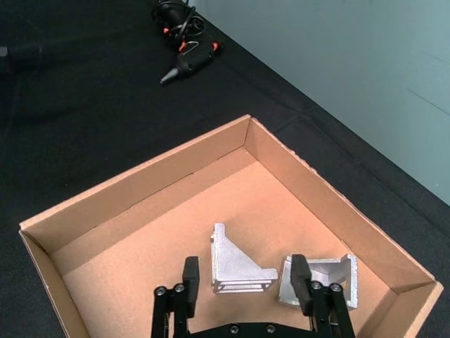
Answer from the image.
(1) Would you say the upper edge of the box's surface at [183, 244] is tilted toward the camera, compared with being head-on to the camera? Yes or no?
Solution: no
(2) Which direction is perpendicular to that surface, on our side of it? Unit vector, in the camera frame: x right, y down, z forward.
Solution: x=0.15, y=-0.61, z=-0.78
